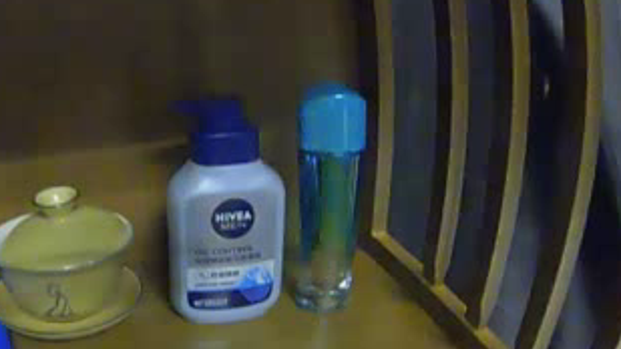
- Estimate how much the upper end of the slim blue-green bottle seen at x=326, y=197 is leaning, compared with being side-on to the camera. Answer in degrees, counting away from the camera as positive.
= -24
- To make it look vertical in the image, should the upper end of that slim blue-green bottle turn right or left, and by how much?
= turn it left by 4°
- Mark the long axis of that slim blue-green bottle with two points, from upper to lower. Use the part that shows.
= x=329, y=83 and x=312, y=311
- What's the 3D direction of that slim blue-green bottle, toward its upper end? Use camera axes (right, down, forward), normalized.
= (0.06, -0.93, -0.36)
